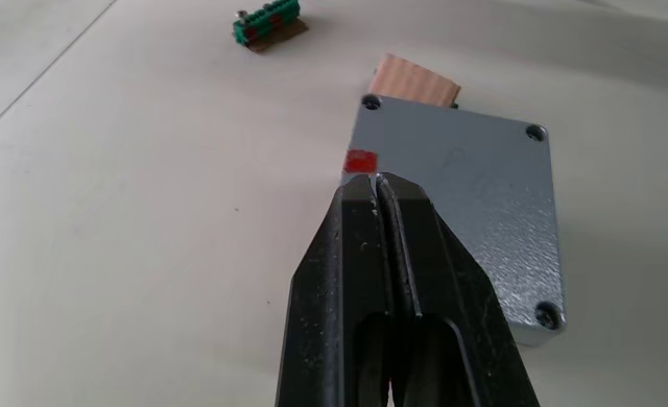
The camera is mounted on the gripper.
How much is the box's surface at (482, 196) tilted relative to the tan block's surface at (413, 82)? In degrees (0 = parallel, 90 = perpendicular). 45°
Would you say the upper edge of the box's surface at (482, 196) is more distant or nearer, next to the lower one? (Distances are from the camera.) more distant
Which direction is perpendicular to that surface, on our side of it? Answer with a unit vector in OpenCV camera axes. [0.05, -0.46, -0.88]
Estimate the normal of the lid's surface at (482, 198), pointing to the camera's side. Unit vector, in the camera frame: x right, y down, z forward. [0.05, -0.46, -0.88]
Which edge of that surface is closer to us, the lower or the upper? lower
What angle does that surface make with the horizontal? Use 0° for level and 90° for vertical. 2°
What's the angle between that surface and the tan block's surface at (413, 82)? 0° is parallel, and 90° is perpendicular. 45°
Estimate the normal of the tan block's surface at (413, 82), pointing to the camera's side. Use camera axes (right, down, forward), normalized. [-0.36, 0.17, -0.92]
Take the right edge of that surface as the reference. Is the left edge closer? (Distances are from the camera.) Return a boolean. false
